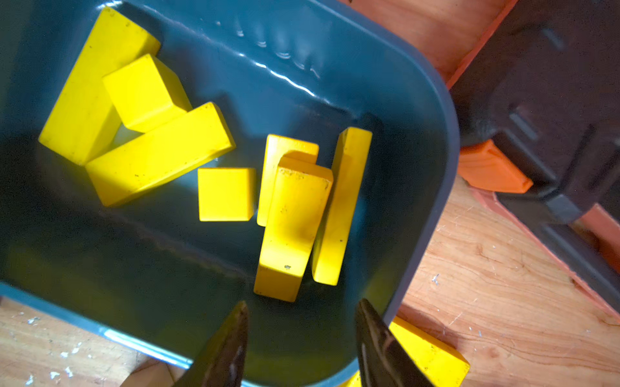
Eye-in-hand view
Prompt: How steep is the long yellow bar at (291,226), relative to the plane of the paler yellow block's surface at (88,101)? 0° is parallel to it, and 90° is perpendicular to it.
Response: 16°

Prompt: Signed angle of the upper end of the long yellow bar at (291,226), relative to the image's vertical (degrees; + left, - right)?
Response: -13

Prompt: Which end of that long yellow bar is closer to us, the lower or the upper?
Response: upper

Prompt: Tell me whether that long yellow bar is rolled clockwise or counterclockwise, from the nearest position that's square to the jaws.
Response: clockwise

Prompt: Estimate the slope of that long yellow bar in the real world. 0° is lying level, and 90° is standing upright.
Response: 17°

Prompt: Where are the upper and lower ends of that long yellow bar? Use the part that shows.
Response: (306,161) and (275,298)

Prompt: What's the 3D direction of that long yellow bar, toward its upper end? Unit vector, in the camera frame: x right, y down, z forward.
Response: [0.24, -0.90, -0.36]

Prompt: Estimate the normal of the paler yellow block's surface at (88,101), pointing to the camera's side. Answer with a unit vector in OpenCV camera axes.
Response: [0.13, 0.11, -0.98]

